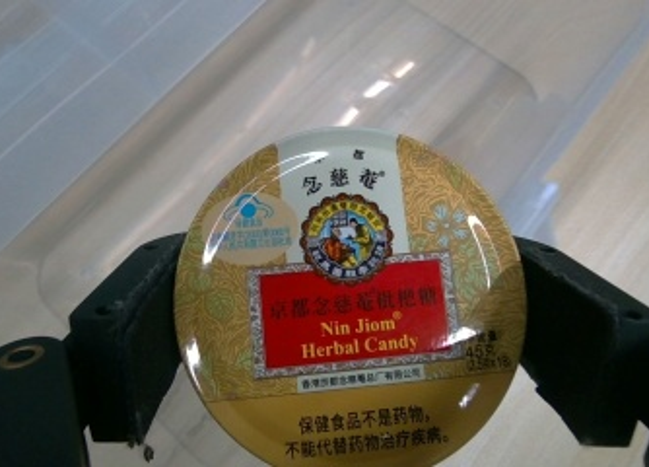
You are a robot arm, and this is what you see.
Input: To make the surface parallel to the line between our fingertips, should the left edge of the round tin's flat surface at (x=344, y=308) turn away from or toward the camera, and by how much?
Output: Turn it 2° away from the camera
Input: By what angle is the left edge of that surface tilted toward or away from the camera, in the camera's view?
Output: 7° toward the camera
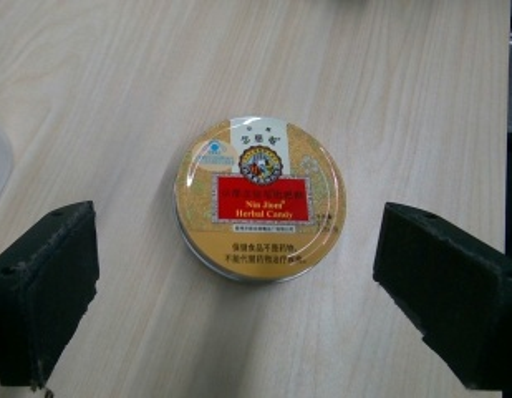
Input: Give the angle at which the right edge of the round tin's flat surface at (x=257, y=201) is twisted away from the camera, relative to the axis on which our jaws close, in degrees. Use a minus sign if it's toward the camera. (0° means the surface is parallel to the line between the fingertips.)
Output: 4
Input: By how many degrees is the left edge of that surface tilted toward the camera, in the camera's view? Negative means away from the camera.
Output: 13
